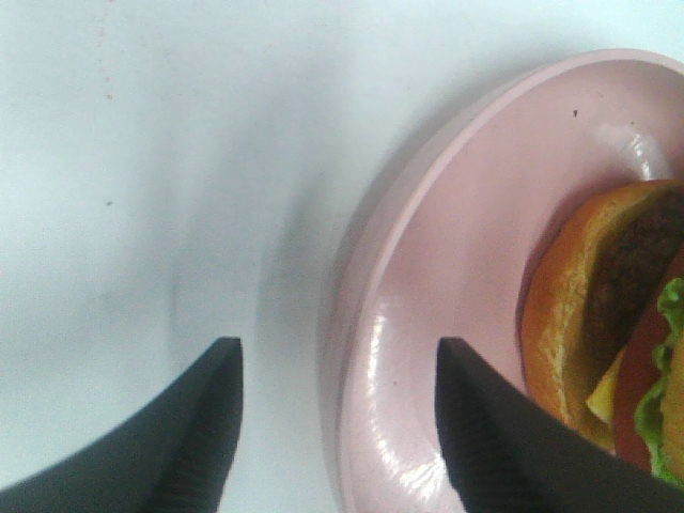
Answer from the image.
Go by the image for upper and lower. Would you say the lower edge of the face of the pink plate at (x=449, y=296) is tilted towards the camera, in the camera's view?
No
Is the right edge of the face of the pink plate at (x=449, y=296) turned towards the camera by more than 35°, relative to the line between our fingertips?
No
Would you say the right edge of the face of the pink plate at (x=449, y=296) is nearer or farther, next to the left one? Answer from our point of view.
Farther
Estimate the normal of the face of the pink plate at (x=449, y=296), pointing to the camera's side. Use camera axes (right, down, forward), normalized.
(0.47, 0.21, -0.86)
